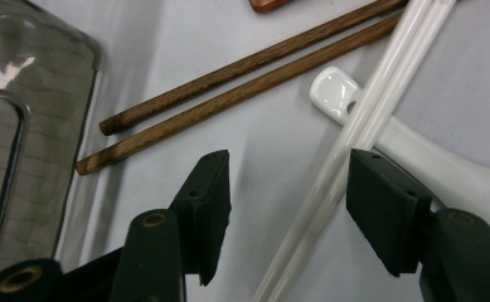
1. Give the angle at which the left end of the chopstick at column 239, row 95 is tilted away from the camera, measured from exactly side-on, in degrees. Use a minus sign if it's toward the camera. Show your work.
Ends: left column 77, row 171; right column 400, row 20
Axis, right to left (right, down, forward): [-0.90, 0.41, 0.15]
Result: 7
